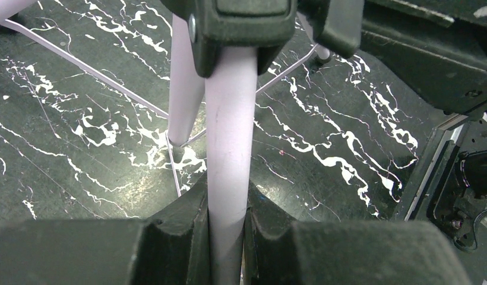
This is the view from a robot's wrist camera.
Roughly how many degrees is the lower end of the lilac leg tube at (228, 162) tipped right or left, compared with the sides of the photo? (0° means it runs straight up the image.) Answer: 3 degrees left
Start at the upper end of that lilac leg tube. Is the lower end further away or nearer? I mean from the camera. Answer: further away
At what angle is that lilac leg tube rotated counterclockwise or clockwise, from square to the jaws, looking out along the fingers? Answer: 3 degrees clockwise
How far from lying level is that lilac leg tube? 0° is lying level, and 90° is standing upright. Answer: 44 degrees
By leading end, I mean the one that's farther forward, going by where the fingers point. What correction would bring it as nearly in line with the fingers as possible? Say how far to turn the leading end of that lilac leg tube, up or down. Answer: turn it 70 degrees down
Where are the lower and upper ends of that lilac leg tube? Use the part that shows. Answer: (222, 284) and (235, 46)
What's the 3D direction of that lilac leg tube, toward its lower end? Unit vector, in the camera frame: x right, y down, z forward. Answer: x=-0.07, y=0.86, z=0.50
